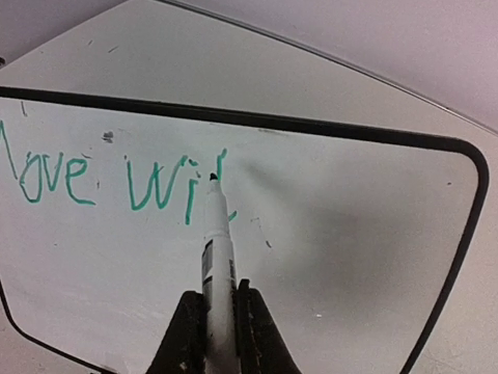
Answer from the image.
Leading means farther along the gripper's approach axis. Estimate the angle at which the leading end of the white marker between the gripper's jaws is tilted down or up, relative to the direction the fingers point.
0 degrees
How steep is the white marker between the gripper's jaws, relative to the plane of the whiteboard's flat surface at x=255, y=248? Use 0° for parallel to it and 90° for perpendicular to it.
69 degrees
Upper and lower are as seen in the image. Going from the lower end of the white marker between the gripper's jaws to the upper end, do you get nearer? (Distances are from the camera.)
no
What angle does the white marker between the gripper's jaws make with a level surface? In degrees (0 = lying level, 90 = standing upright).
16 degrees
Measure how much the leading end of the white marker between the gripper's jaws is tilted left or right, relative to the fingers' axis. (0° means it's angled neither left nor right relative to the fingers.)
left by 1 degree
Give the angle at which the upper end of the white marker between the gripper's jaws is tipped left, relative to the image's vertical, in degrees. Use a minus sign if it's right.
2
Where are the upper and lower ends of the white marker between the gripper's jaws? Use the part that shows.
x=216, y=173 and x=222, y=373
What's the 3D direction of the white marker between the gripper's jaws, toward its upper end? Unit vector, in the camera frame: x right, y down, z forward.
x=-0.09, y=-0.59, z=0.80
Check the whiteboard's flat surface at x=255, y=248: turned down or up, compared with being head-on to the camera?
down
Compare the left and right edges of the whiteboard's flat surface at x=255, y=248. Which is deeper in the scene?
the left edge
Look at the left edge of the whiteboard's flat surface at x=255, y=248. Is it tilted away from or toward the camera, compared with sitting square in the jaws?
away from the camera
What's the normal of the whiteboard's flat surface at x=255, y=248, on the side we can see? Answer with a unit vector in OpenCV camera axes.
x=-0.15, y=0.35, z=-0.93
